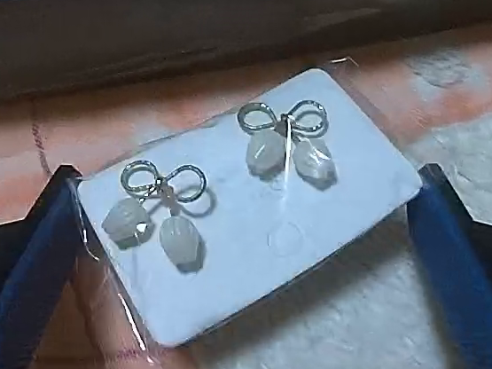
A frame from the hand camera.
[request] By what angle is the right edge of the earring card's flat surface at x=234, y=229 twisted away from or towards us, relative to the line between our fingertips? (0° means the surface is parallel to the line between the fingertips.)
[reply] 2° away
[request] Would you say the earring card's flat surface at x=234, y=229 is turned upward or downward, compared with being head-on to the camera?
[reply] Up
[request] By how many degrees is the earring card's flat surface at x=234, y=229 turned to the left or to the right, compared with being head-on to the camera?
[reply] 2° right
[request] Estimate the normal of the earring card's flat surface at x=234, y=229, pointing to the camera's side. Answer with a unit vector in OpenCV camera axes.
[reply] (0.05, -0.37, -0.93)
